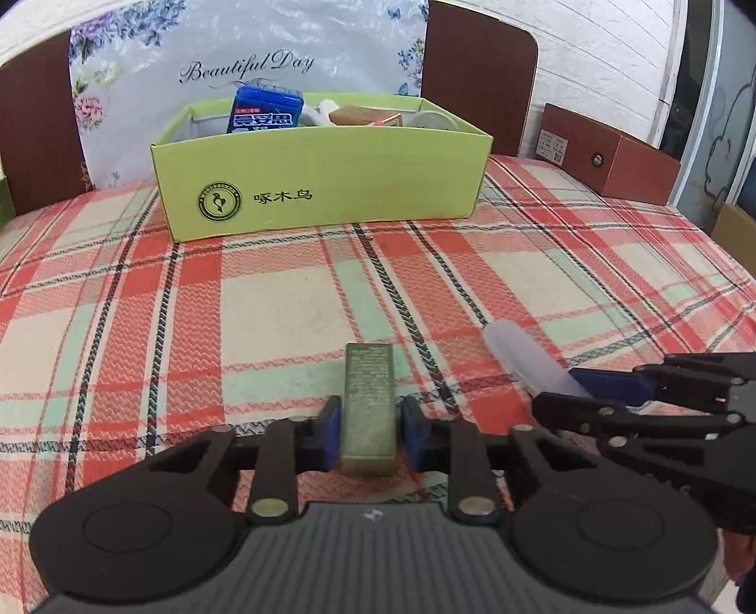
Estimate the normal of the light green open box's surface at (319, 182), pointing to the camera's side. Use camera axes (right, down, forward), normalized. x=0.29, y=0.70, z=-0.66
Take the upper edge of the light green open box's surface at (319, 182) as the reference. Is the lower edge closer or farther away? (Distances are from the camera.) farther away
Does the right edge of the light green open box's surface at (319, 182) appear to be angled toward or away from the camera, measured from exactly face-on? away
